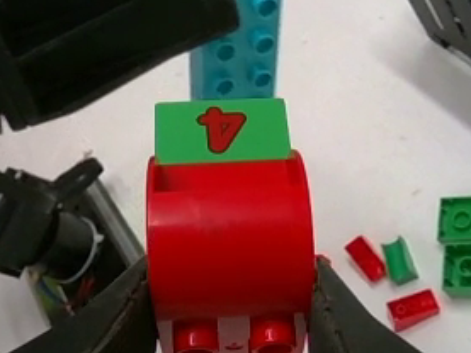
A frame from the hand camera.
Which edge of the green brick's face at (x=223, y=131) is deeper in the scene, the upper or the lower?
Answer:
Upper
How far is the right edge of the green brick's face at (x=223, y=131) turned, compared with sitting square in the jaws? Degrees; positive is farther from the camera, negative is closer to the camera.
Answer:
5
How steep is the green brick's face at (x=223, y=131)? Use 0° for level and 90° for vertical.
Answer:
38 deg
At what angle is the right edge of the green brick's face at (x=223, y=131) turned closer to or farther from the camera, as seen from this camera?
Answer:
4 deg farther
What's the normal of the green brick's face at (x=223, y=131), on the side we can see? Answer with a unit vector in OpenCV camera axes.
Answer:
(0.07, -0.65, -0.76)
